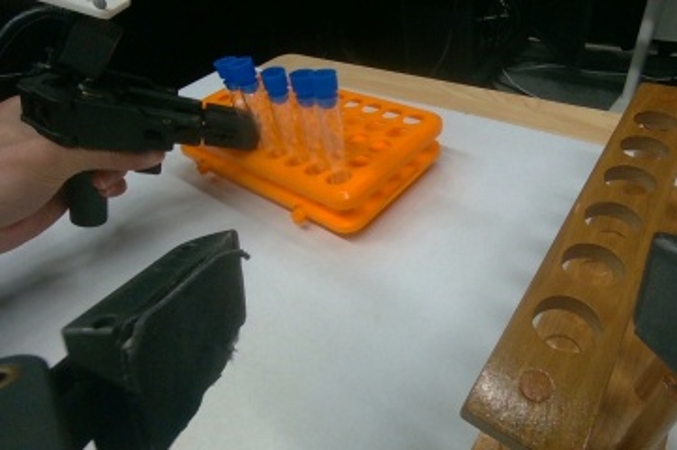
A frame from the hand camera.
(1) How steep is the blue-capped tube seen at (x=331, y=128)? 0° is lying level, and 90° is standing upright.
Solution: 85°.
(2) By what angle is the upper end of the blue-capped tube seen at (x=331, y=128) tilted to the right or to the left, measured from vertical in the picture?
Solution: 9° to the left.
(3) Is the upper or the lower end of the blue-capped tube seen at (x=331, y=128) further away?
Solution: The lower end.
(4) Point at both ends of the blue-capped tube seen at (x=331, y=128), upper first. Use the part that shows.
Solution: (x=321, y=69) and (x=340, y=183)
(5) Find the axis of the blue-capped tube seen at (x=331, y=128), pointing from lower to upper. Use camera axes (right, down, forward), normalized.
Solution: (-0.13, -0.73, -0.67)
